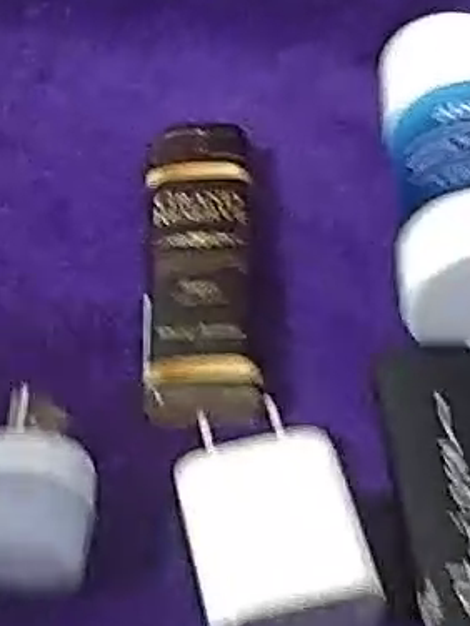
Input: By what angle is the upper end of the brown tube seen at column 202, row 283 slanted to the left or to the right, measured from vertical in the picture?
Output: 0°.
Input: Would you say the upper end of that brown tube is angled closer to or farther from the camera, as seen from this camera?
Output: Farther.
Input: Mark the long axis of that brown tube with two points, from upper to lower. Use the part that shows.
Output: column 202, row 124 and column 201, row 443
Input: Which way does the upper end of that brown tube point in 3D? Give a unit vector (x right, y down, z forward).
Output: (-0.01, -0.77, 0.64)
